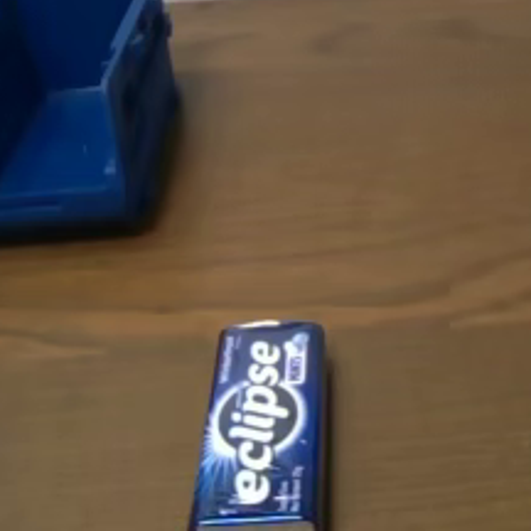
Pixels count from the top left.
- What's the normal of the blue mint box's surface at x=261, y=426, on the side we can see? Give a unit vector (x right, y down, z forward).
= (-0.12, -0.73, -0.67)
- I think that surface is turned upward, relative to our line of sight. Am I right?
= Yes
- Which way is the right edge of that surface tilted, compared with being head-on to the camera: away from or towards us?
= Towards
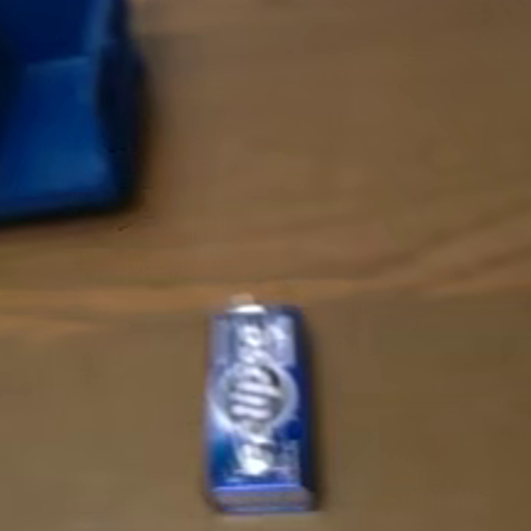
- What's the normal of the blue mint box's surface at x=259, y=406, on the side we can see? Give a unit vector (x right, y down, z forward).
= (-0.15, -0.59, -0.79)
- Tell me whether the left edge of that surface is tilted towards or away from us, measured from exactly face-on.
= Away
